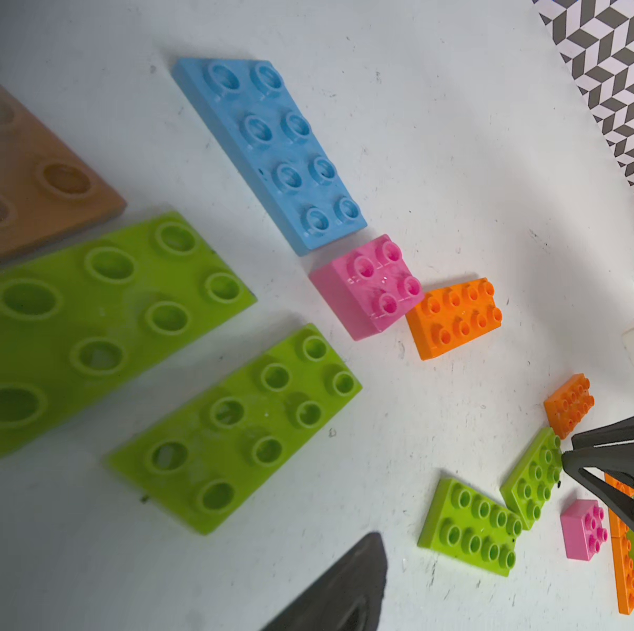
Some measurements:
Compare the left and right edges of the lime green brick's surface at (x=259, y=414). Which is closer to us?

Left.

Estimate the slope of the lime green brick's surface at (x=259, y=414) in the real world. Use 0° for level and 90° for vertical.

6 degrees.

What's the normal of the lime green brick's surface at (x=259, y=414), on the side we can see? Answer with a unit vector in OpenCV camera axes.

x=0.35, y=-0.27, z=-0.89

